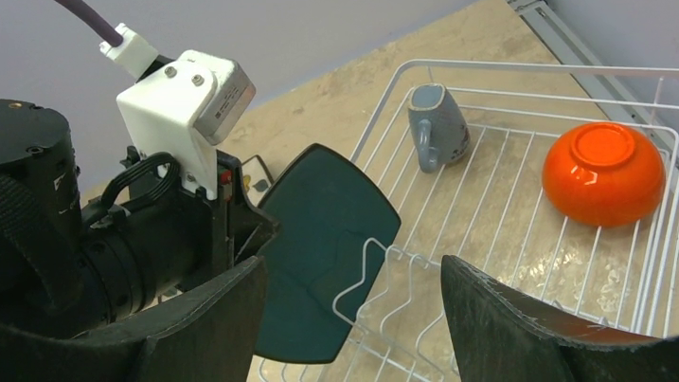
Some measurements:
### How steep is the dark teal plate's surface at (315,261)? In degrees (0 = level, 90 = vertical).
71 degrees

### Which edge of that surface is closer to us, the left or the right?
left

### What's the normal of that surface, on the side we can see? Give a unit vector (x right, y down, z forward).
(0.58, 0.05, -0.81)

